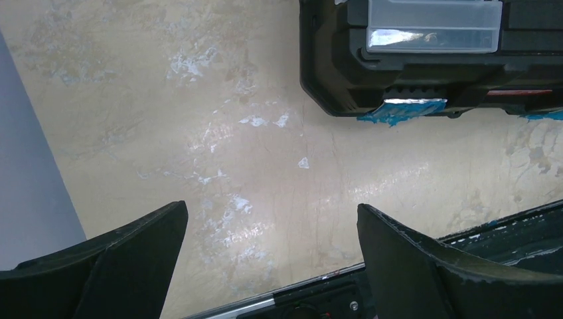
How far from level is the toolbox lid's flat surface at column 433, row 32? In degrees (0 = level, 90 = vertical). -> 2 degrees
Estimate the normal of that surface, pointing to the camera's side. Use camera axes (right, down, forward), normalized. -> x=0.06, y=0.16, z=-0.99
